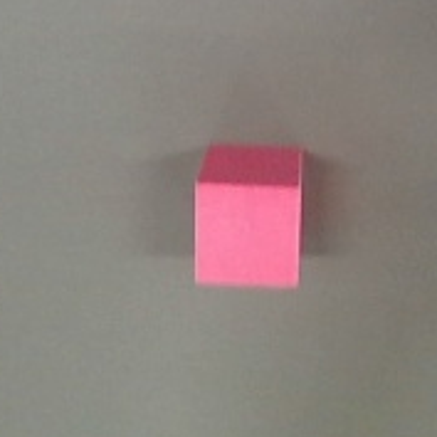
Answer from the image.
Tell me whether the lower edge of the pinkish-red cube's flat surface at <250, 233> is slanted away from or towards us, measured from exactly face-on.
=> away from us
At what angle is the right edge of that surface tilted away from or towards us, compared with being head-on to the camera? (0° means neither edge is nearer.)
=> 1° towards us
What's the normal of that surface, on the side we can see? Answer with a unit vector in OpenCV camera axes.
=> [-0.05, 0.43, -0.90]
